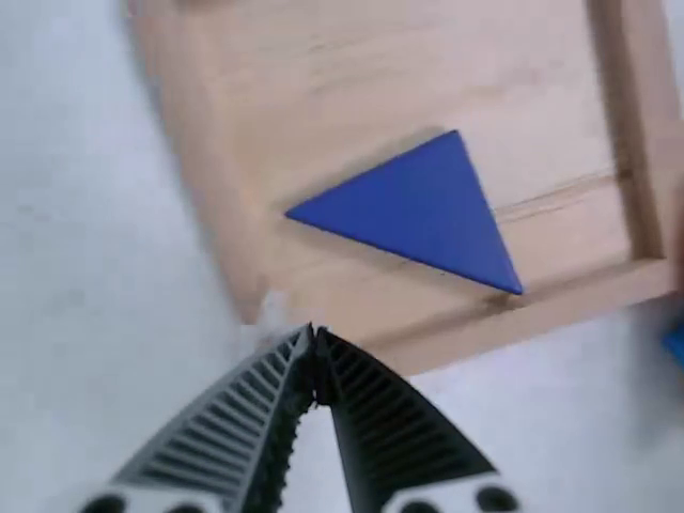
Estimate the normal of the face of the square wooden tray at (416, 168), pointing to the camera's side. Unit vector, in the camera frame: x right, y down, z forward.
[-0.03, 0.20, -0.98]

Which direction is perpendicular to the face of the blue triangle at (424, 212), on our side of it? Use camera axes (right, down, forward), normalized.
[-0.01, 0.17, -0.98]

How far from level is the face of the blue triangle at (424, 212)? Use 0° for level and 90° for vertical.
1°

